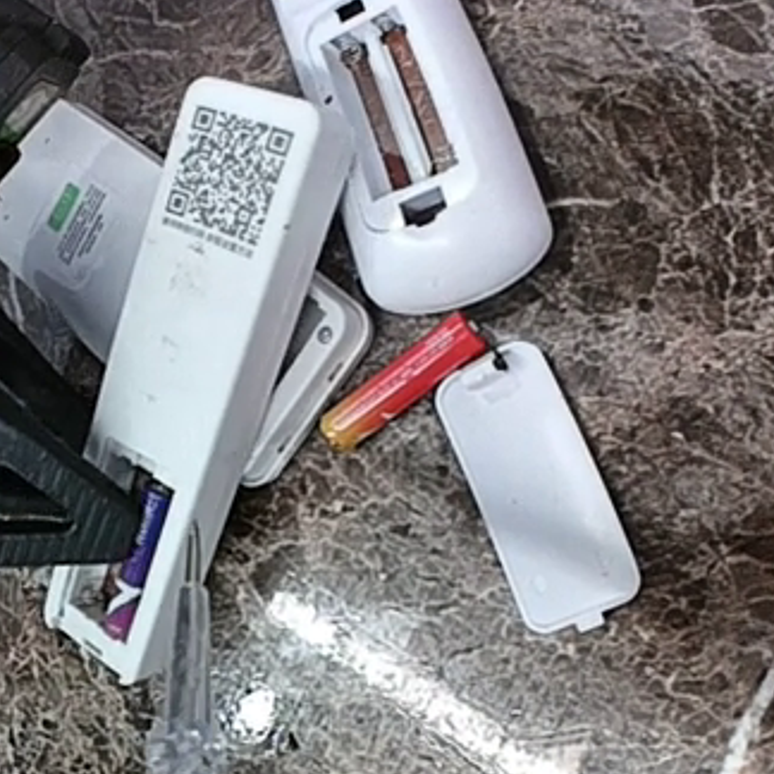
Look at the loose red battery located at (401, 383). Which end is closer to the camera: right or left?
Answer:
Right
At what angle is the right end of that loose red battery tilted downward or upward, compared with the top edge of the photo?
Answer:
Up by 38 deg
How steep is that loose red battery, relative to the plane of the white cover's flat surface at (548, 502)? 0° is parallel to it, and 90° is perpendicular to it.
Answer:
3 deg
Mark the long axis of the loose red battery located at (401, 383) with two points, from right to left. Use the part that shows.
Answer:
(475, 325) and (326, 440)
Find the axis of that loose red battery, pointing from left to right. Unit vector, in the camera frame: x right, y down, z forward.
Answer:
[0.76, -0.59, -0.28]
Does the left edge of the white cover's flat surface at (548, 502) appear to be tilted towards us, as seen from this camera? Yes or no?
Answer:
No
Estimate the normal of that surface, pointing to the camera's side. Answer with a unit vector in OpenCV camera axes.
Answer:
[-0.43, -0.06, -0.90]
